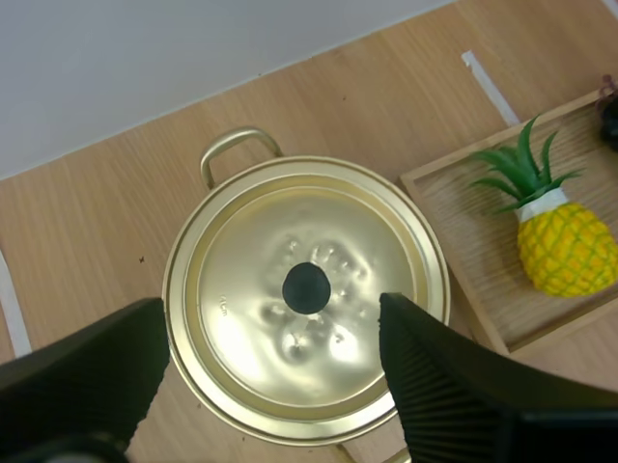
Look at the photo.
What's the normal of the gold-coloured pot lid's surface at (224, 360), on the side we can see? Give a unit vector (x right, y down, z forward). x=-0.01, y=-0.25, z=-0.97
